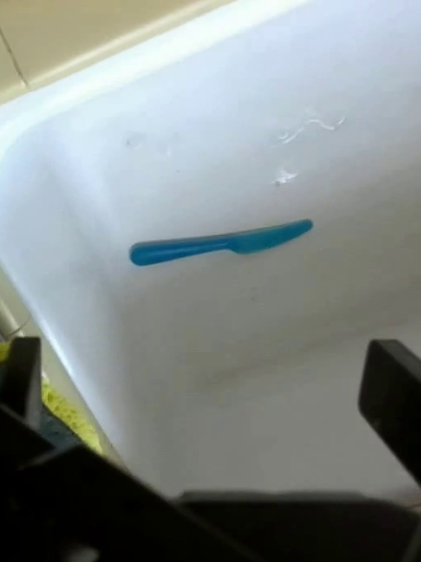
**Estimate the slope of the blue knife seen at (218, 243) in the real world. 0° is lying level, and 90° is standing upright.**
1°

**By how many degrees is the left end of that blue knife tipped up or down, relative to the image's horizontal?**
Down by 7°

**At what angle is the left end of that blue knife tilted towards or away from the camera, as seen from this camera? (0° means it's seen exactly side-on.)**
Towards the camera by 11°

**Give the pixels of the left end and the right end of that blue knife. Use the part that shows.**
(128, 255) and (314, 231)

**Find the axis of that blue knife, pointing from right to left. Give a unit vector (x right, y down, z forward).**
x=-0.98, y=0.12, z=-0.17

